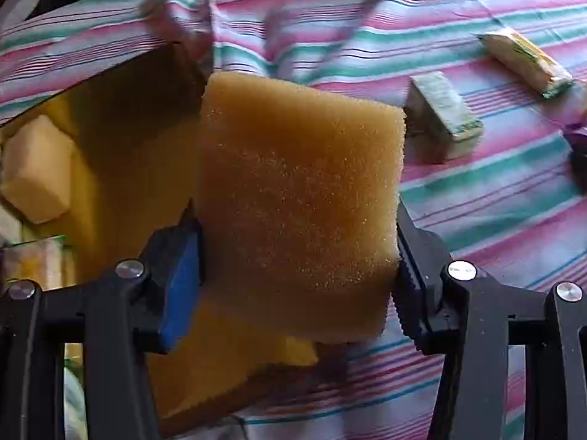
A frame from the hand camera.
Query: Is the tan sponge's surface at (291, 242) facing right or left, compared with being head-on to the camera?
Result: Left
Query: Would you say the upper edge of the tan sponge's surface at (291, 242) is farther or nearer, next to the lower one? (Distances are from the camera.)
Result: Nearer
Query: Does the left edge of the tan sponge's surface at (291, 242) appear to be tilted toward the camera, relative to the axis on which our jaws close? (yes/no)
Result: No
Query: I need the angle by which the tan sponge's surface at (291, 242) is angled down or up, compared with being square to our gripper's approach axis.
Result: 10° up
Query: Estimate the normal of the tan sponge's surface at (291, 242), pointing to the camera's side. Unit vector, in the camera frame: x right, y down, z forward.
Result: [-0.26, 0.39, -0.88]
